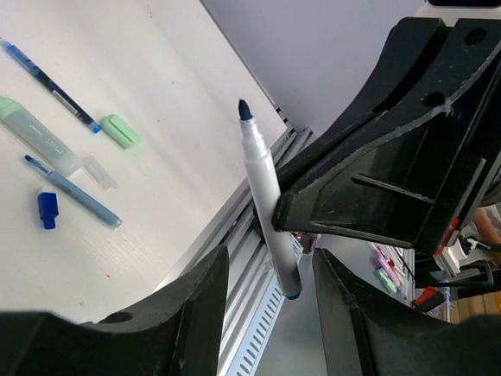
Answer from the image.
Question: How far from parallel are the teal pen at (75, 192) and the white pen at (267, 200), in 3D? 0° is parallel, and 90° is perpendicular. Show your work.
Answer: Ends: right (119, 225); left (25, 156)
Axis, left to right (right, down, forward): (0.67, 0.66, 0.33)
Other ends: upper (241, 99); lower (292, 299)
Other axis, lower to upper: (-0.24, -0.86, -0.46)
Result: 29 deg

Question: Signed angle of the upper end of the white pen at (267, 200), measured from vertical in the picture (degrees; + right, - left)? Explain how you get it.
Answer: Ends: upper (241, 99); lower (292, 299)
Result: -14

